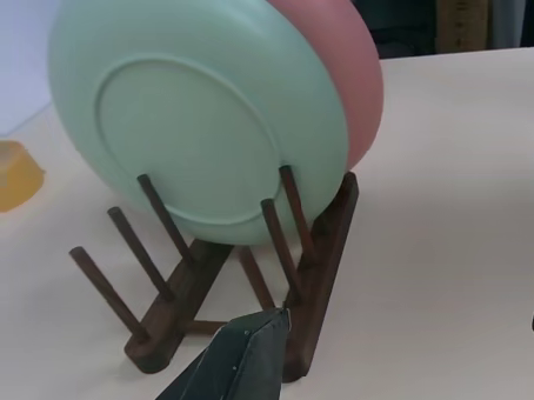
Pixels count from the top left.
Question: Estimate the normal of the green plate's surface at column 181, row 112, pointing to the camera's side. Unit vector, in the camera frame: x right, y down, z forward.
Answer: x=-0.29, y=0.58, z=-0.76

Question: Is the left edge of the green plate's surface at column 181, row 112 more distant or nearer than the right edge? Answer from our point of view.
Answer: More distant.

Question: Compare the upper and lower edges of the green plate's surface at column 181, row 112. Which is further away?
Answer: Lower.

